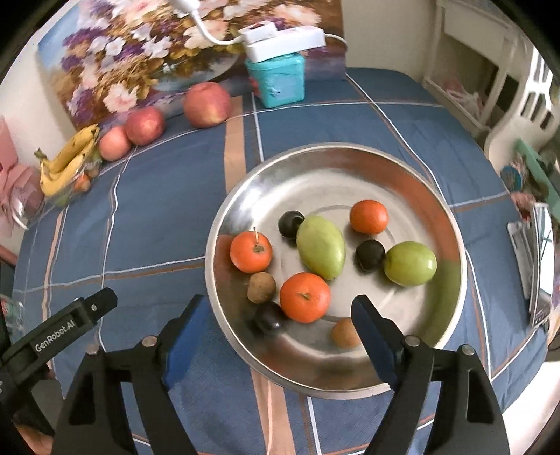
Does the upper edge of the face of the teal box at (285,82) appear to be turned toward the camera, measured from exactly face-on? Yes
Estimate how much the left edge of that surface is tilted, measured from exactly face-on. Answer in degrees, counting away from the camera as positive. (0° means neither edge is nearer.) -24
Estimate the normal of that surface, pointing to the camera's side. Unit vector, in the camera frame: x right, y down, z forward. [0.36, 0.82, -0.44]
